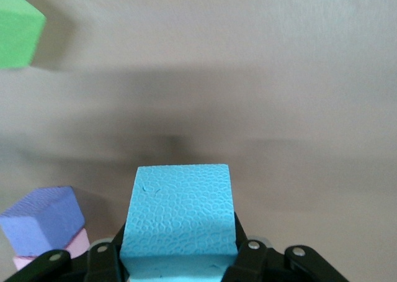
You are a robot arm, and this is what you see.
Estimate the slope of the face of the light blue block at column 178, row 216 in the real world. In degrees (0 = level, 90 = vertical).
74 deg
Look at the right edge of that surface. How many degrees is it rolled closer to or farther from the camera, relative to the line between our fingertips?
Closer by 1 deg
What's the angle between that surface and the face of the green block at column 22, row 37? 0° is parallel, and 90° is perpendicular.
57 deg
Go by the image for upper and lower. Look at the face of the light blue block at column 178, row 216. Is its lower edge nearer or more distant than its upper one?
Nearer
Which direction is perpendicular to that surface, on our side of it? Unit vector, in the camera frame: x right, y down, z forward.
(-0.03, -0.79, -0.62)
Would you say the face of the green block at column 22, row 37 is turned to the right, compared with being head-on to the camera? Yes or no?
Yes
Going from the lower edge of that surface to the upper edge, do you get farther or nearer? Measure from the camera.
Nearer
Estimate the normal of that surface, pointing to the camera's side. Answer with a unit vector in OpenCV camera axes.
(0.81, 0.58, 0.11)
